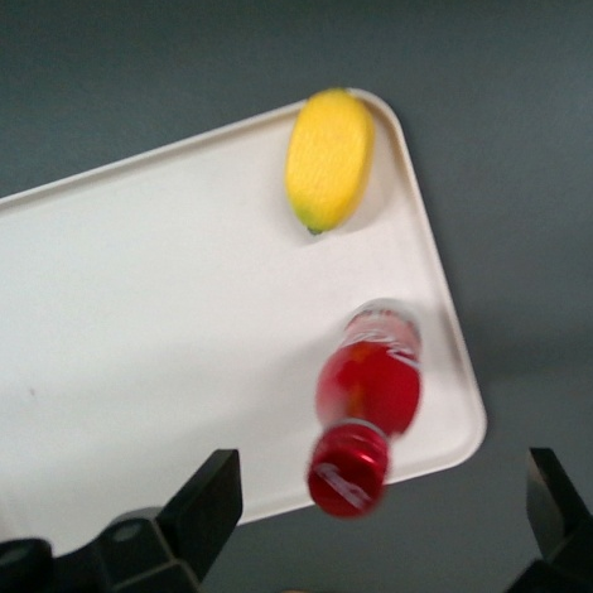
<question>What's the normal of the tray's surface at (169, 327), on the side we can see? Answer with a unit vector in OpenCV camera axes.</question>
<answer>x=-0.21, y=0.17, z=-0.96</answer>
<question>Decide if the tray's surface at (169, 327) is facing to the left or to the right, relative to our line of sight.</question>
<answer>to the left</answer>
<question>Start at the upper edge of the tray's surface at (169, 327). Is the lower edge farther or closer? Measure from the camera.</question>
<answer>farther</answer>
